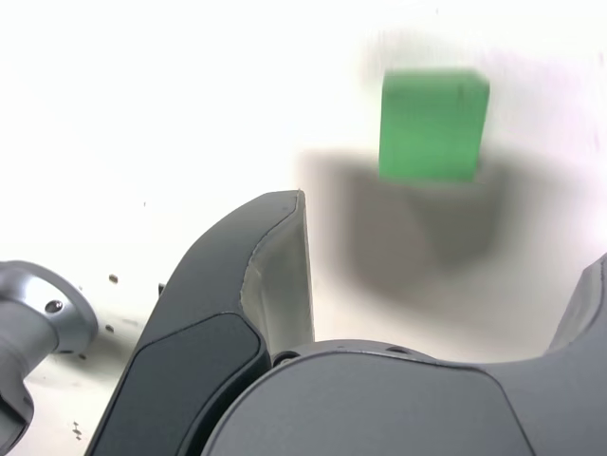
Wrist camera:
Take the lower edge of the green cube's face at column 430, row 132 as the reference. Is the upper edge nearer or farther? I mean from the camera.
nearer

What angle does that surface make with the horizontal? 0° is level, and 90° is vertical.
1°

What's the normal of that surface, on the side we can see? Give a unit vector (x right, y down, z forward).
(-0.21, 0.49, -0.85)

